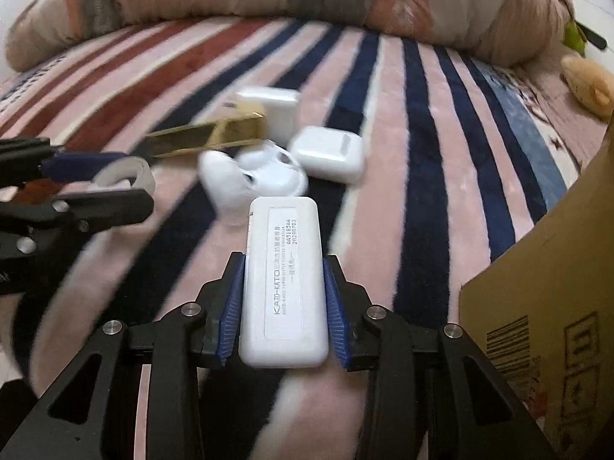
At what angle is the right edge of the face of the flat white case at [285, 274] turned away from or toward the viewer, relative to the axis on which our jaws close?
Toward the viewer by 1 degree

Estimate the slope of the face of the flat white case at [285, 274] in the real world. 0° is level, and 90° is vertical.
7 degrees

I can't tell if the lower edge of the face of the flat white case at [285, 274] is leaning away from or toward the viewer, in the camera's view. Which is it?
Toward the viewer

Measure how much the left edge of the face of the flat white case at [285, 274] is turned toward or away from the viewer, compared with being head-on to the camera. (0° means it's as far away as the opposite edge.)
0 degrees

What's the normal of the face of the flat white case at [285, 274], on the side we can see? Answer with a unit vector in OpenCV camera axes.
[0.06, -0.63, -0.77]

